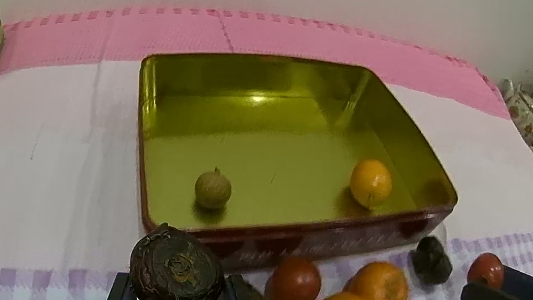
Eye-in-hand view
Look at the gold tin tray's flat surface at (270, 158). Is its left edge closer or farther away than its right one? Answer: Closer
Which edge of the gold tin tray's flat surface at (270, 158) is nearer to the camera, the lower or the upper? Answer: Lower
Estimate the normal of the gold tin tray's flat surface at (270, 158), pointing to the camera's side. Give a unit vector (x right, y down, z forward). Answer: (0.23, -0.68, -0.69)
